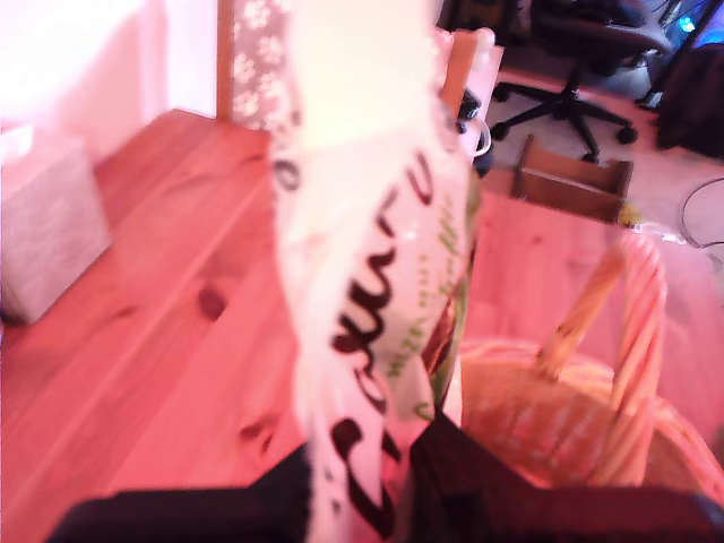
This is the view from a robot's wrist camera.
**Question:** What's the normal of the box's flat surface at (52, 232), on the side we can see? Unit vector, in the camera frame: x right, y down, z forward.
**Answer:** (0.95, 0.29, -0.13)

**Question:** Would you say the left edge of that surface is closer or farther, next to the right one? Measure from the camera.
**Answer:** Closer

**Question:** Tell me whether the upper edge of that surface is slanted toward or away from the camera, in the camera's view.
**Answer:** Toward

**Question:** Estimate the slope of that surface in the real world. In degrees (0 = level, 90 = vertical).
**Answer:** 89 deg

